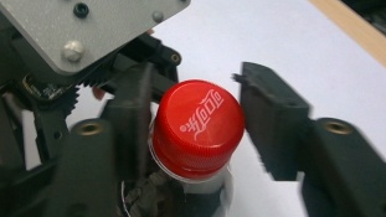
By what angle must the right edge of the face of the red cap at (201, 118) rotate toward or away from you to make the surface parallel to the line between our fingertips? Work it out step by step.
Normal (right, down, forward): (0.27, -0.58, -0.77)
Line between the fingertips: (1.00, 0.00, 0.08)
Result: Turn it toward me by 12 degrees.

